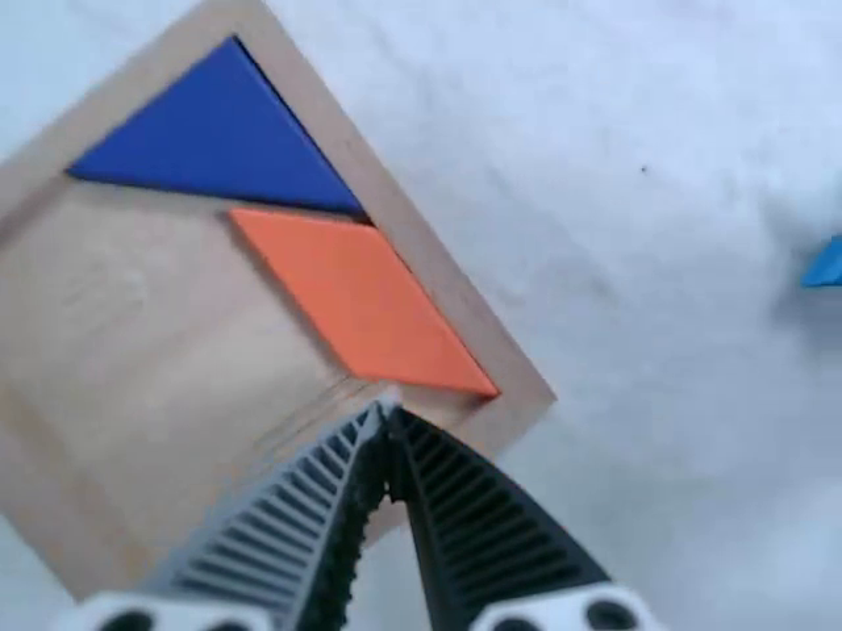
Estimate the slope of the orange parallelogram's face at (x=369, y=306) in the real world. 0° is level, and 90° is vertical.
2°
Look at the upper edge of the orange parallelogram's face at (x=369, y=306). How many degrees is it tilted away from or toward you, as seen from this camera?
Toward me by 4°
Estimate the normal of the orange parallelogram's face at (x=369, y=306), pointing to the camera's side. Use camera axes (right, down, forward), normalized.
(-0.01, 0.08, -1.00)
